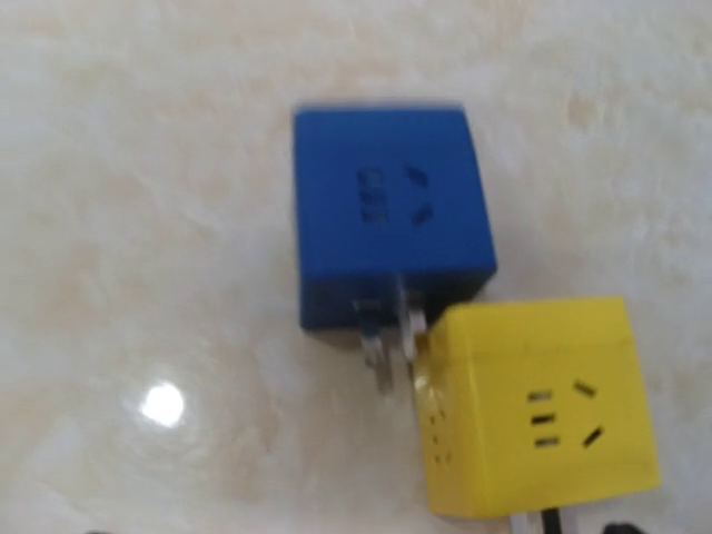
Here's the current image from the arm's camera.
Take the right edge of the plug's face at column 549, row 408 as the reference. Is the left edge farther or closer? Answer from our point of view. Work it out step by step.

Normal (right, down, forward): (0.07, -0.35, -0.93)
Result: Closer

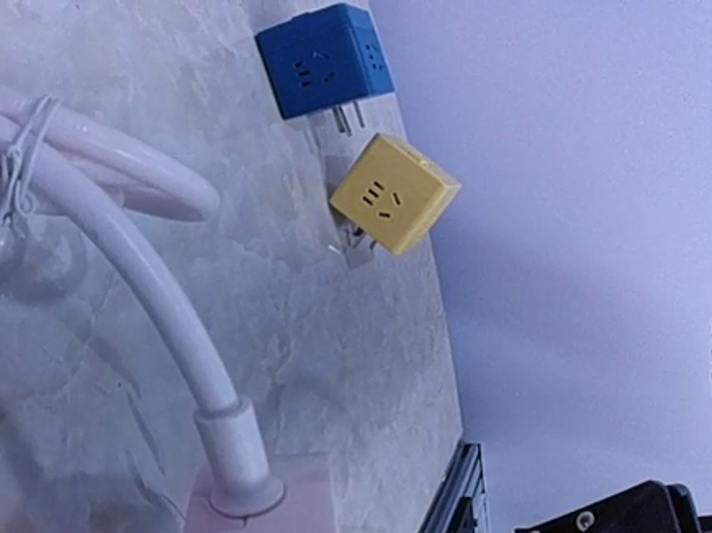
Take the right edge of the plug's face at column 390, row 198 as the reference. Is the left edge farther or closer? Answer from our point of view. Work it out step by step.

Normal (right, down, forward): (-0.23, 0.17, -0.96)
Result: Farther

